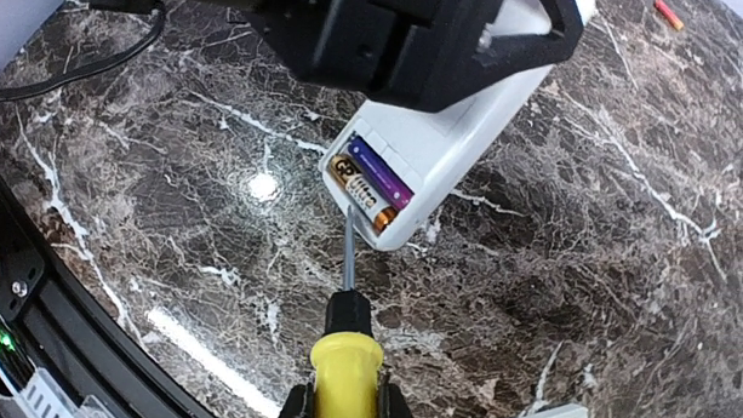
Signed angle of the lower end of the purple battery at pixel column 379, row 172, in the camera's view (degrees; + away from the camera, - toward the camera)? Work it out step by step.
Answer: Ends: lower column 406, row 205; upper column 351, row 140
Axis, upper to lower (right, down, forward): x=0.56, y=0.72, z=-0.42
Result: -28
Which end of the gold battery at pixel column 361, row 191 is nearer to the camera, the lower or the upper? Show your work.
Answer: Ends: upper column 333, row 157; lower column 389, row 225
Axis, lower to upper (right, down, forward): x=-0.58, y=-0.70, z=0.42
Result: the lower end
